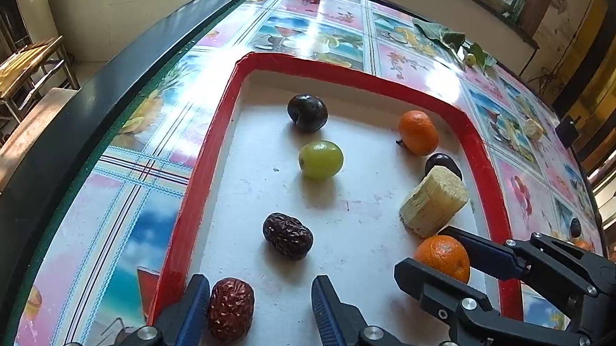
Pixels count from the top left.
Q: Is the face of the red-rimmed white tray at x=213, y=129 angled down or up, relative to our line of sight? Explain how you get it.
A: Normal (right, down, forward): [0.27, -0.56, -0.79]
Result: up
